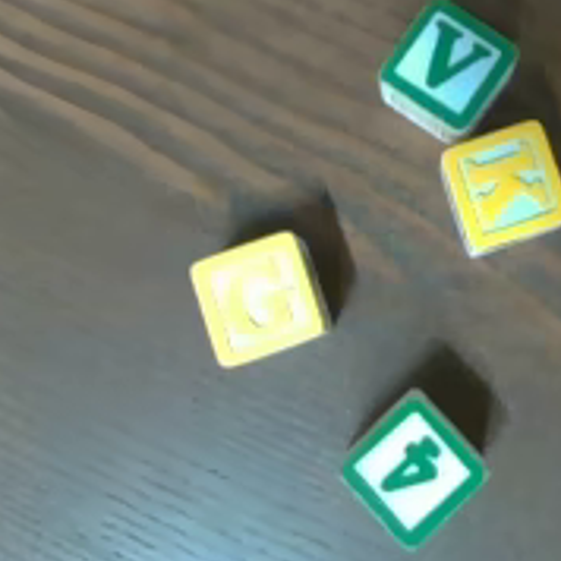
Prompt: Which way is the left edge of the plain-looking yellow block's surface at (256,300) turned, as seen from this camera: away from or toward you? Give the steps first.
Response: Normal (right, down, forward): [-0.13, -0.03, -0.99]
Result: Away from me

